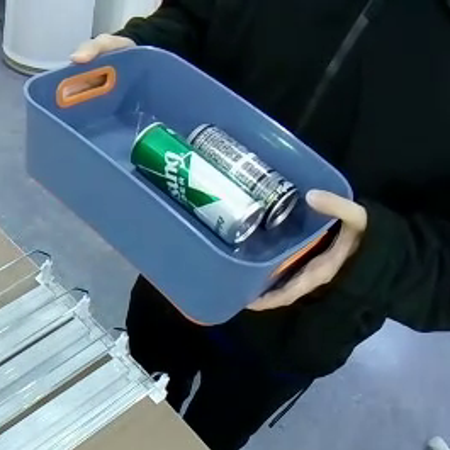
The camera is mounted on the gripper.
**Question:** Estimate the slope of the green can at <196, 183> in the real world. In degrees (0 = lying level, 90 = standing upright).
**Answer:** 2°.

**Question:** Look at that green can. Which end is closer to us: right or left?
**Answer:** Right.

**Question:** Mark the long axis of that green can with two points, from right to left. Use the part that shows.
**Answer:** <252, 233> and <138, 135>

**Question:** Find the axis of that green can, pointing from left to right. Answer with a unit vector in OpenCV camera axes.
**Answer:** (0.71, 0.65, -0.29)

